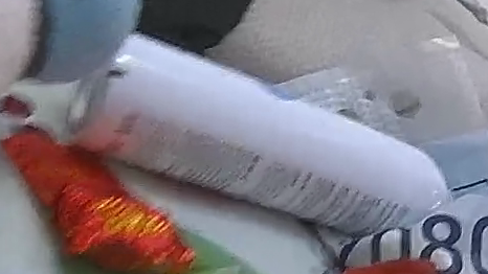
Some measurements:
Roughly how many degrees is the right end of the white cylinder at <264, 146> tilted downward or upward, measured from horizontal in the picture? downward by 20°
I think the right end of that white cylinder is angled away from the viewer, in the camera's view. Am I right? yep
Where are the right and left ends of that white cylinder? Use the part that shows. <441, 215> and <85, 84>
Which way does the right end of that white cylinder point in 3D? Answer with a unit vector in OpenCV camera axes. [0.86, 0.31, 0.40]
